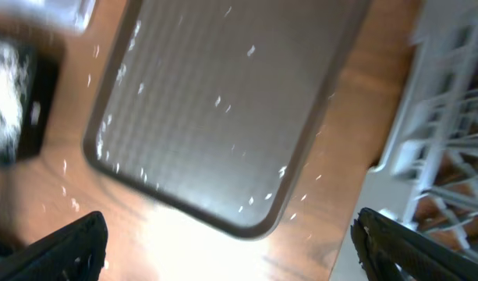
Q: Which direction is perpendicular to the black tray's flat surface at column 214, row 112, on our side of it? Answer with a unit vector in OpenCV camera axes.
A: (-0.15, 0.01, -0.99)
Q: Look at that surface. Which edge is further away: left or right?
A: Left
